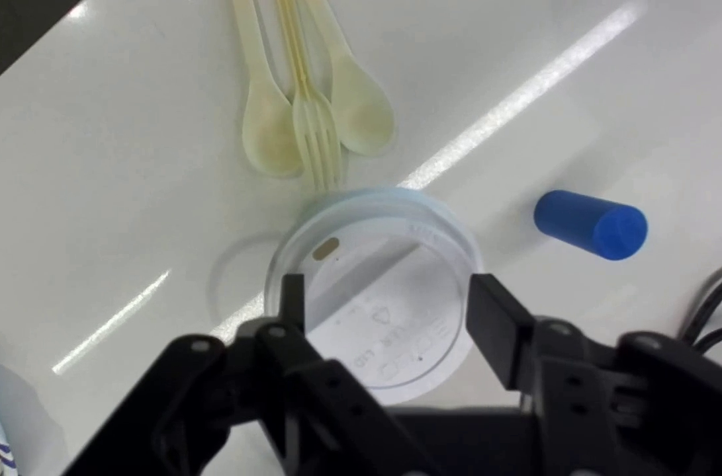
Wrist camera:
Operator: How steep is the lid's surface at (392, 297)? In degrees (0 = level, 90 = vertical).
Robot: 1°
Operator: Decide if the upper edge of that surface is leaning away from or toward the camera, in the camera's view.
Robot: Toward the camera
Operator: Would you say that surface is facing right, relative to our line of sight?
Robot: Yes
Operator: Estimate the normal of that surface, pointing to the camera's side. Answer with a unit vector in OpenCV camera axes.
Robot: (0.15, 0.22, -0.96)
